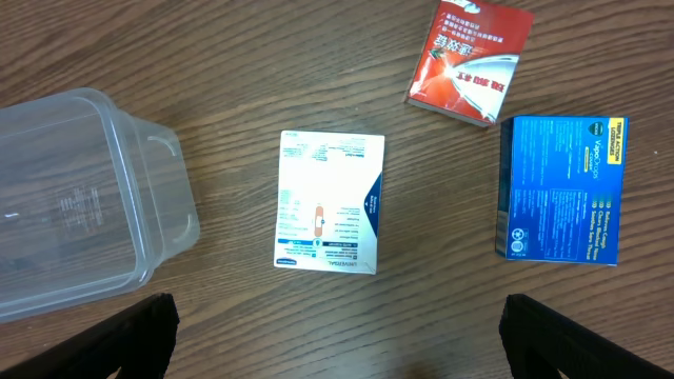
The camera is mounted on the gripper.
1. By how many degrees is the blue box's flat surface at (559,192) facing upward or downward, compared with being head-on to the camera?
4° downward
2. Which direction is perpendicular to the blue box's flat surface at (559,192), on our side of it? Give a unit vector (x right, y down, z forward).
(-0.11, 0.05, -0.99)
